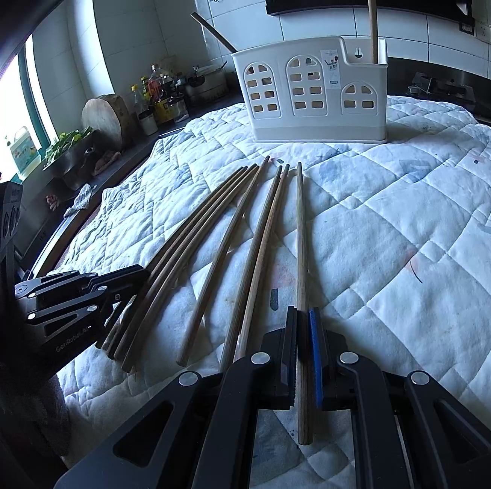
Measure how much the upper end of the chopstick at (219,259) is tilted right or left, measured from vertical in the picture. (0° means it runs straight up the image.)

23 degrees right

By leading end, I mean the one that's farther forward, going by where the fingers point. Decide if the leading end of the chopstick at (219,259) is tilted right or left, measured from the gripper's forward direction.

Right

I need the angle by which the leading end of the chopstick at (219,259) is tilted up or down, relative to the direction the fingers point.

37 degrees up

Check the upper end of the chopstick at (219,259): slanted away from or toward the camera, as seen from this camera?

Away from the camera

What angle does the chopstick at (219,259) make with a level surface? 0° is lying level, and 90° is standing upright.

0 degrees

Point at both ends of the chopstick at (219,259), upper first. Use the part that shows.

(268,155) and (181,366)

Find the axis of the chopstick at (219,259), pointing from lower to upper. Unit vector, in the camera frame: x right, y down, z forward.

[0.28, -0.74, 0.61]

